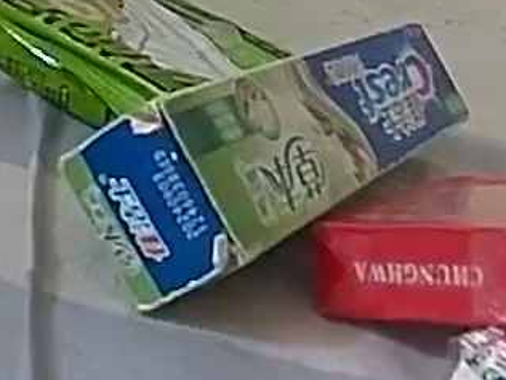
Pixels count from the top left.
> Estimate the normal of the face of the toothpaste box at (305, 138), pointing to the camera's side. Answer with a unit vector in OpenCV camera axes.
x=0.78, y=-0.43, z=-0.46
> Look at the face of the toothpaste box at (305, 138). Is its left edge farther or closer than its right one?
closer
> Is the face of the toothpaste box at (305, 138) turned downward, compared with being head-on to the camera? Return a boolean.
false
